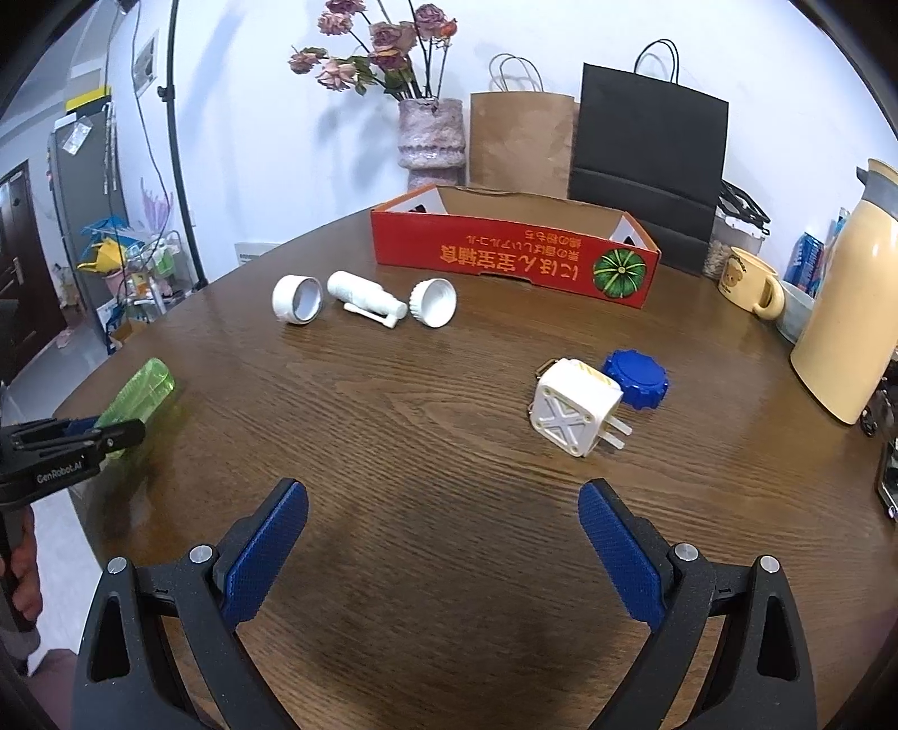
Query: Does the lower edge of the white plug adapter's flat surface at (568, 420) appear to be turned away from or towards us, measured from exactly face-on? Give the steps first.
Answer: Normal (right, down, forward): (-0.73, 0.42, -0.54)
Result: Away
